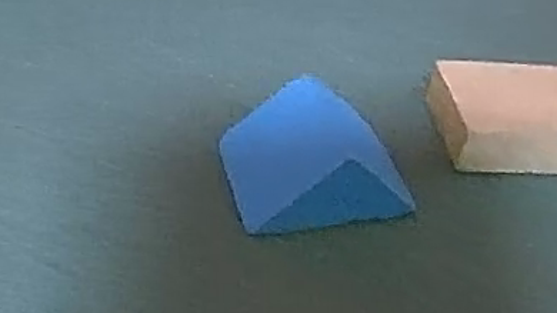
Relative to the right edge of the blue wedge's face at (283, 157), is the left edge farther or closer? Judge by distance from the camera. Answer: farther
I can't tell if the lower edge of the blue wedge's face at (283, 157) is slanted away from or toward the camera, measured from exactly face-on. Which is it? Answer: toward the camera
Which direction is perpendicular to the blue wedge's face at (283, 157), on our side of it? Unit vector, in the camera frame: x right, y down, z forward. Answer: [-0.56, -0.47, -0.68]
